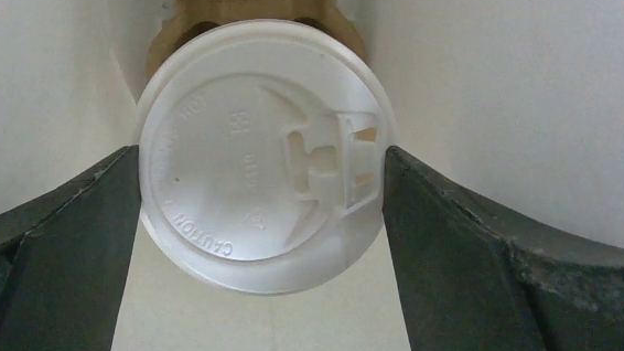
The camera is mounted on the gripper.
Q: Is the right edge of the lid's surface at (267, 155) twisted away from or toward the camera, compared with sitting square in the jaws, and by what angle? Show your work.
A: Normal (right, down, forward): (0.14, 0.30, -0.94)
Line between the fingertips: (1.00, -0.01, 0.09)
Result: away by 3°
